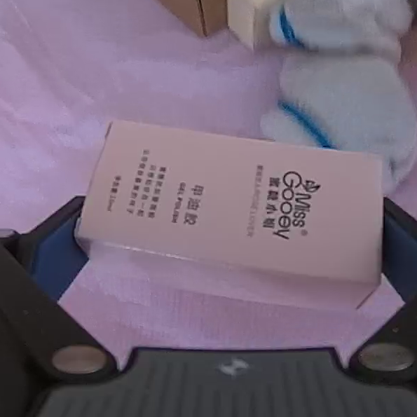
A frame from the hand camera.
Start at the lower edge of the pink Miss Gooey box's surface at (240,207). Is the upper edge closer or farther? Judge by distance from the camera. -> farther
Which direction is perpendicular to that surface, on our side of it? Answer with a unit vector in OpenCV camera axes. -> (-0.02, -0.38, -0.92)
